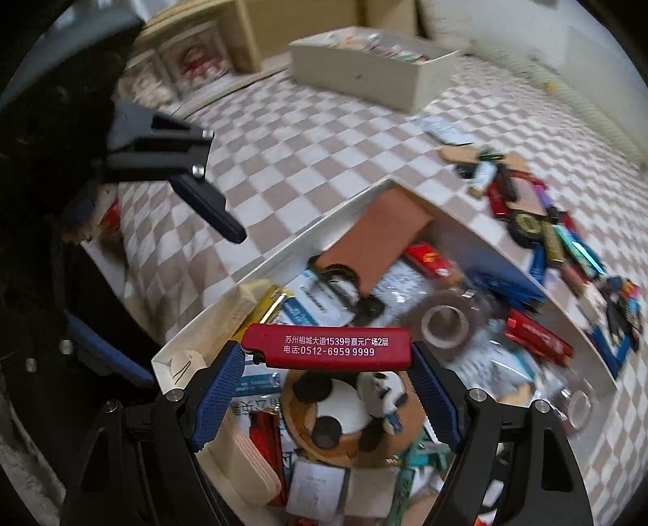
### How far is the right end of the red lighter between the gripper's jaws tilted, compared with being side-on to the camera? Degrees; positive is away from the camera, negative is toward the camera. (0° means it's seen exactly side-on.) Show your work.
Ends: right [411, 351]; left [241, 341]
Axis, left to right (right, down, forward): [1.00, 0.05, -0.06]
Result: -2

